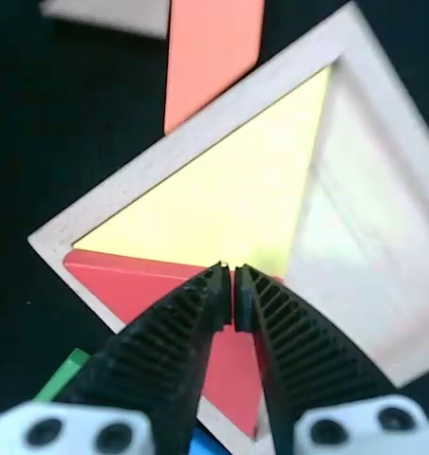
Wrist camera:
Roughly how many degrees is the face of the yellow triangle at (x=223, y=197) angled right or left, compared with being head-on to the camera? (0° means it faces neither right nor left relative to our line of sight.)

2° left

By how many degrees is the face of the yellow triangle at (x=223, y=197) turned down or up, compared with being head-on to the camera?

14° down

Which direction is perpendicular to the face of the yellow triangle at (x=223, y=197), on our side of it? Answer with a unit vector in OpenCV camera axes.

[-0.06, 0.31, -0.95]

